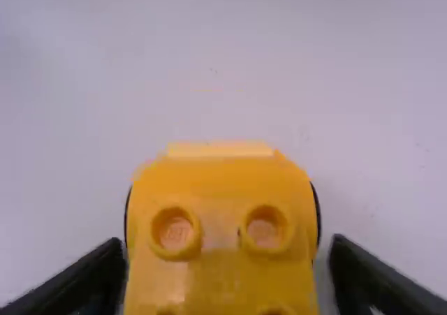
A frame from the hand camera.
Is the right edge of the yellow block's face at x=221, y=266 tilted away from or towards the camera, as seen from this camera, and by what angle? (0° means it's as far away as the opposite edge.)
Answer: 4° away
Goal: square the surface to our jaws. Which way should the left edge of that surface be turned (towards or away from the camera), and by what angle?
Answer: turn it 5° away from the camera
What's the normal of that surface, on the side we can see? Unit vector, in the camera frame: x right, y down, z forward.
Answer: (0.07, -0.43, -0.90)
